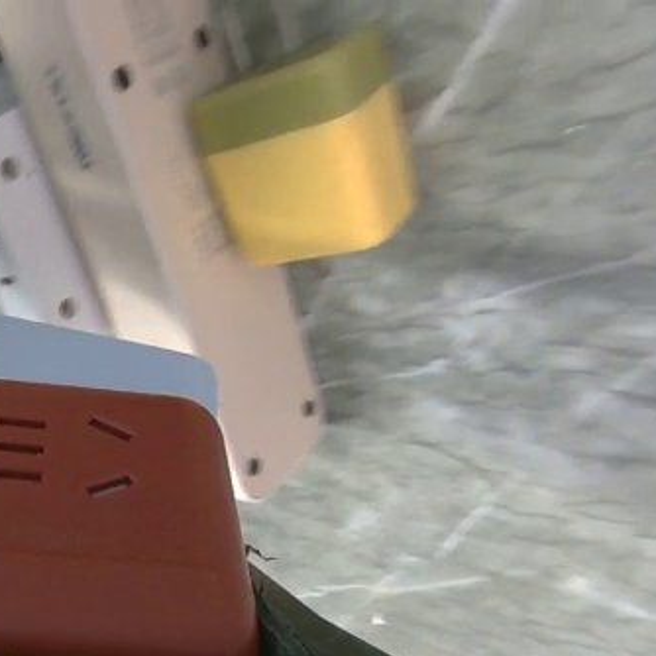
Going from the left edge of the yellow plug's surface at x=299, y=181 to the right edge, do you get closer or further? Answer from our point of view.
Closer
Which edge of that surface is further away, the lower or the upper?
The lower edge
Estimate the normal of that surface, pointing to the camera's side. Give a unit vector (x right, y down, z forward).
(-0.46, 0.51, -0.73)
